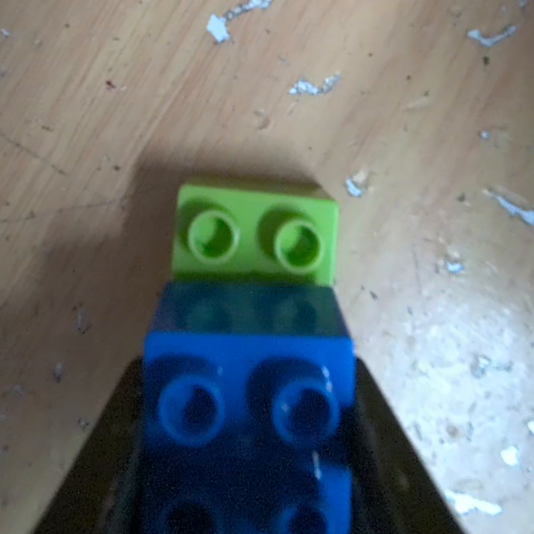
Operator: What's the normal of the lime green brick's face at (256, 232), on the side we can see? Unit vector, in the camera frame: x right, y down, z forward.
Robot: [0.06, 0.21, -0.98]
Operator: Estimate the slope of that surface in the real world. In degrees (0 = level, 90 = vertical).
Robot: 4°.
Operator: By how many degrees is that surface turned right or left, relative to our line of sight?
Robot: Right by 2°.
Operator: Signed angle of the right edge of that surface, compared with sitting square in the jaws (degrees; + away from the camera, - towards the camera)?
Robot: 0
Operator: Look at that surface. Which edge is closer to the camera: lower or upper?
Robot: Upper.
